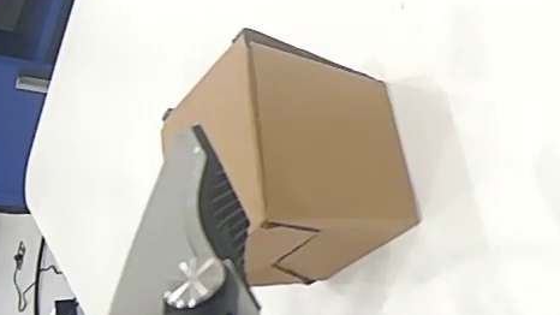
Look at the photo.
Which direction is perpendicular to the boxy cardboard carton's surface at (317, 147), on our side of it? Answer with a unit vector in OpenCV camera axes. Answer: x=0.45, y=-0.39, z=-0.80
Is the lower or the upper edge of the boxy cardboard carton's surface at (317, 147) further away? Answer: Upper.
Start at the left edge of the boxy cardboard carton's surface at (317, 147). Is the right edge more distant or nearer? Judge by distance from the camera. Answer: More distant.
